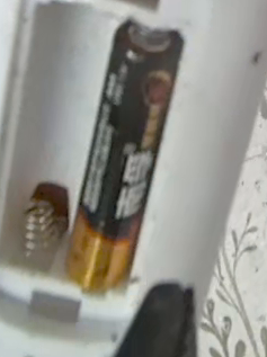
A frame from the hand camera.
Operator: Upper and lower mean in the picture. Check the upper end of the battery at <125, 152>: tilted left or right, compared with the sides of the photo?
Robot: Right
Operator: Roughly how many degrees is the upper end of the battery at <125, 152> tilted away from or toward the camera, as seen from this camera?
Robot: Toward by 36°
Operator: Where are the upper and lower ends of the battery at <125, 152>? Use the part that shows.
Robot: <153, 24> and <94, 293>
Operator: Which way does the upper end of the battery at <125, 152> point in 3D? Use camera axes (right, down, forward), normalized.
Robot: x=0.17, y=-0.79, z=-0.59
